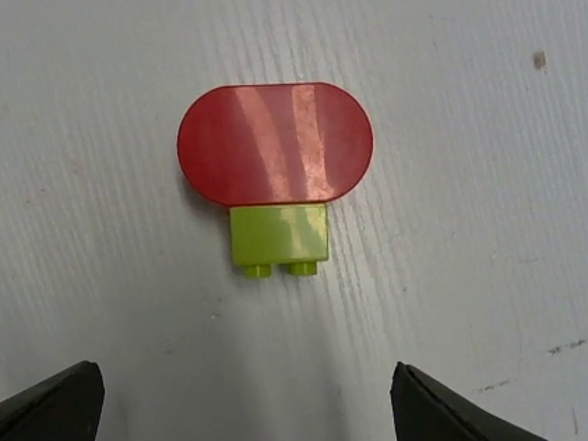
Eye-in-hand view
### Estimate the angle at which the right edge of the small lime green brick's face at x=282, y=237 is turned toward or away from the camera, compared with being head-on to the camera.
away from the camera by 3°

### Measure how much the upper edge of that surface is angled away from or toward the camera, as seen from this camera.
away from the camera by 1°

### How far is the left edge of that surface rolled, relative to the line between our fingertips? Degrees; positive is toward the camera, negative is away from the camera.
2

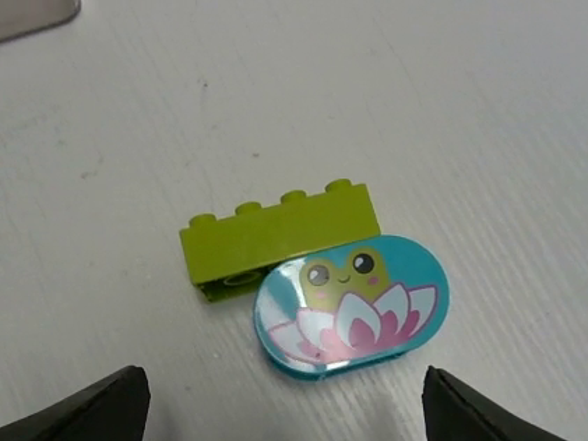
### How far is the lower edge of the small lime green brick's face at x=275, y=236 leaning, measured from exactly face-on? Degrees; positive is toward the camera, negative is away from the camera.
20

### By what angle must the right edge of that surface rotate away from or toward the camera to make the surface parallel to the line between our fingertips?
0°

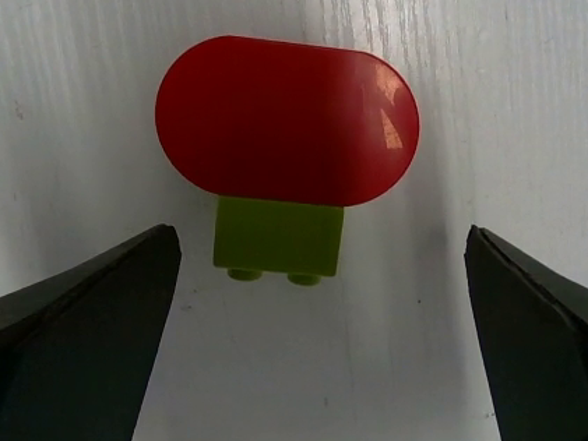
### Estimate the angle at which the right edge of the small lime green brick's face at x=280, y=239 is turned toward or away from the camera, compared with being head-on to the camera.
toward the camera by 3°

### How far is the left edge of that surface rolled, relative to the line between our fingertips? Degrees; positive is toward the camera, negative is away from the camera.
4

